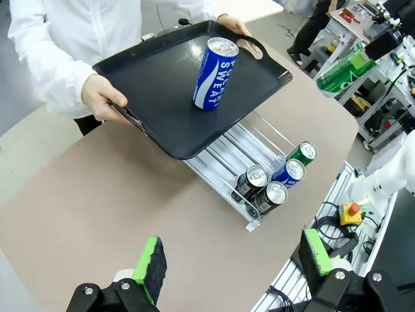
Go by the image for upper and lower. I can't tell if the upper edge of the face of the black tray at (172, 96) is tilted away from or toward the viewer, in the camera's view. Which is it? Away
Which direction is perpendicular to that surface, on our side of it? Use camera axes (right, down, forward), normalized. [0.21, -0.47, -0.86]
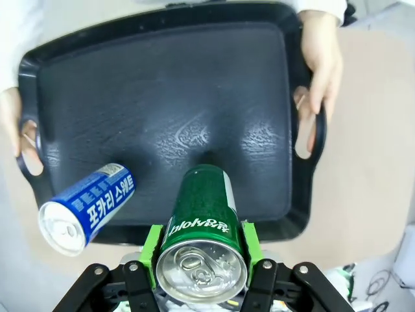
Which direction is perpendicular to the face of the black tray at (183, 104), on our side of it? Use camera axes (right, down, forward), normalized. [-0.03, 0.21, -0.98]
